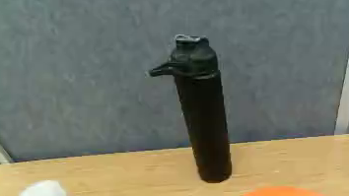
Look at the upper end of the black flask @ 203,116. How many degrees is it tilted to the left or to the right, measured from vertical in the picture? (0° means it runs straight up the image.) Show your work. Ends: upper 186,34; lower 218,181
Result: Left by 12°.
